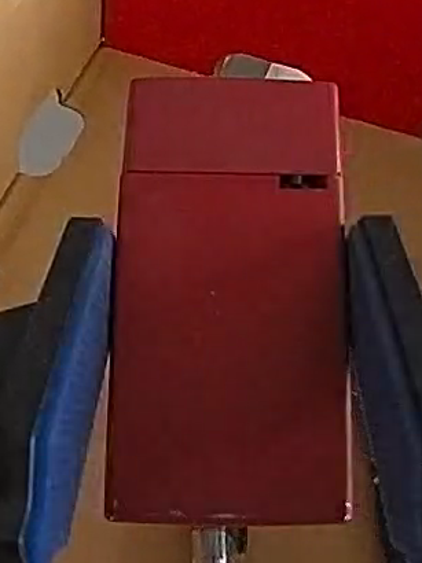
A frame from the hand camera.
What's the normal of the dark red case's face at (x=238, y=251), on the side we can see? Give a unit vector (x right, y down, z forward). x=0.00, y=-0.26, z=-0.96
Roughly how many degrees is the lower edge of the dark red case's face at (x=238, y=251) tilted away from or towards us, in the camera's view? towards by 17°
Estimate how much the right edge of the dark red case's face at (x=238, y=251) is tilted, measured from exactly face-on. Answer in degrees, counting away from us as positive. 2
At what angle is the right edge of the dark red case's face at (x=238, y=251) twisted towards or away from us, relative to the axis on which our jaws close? 0°
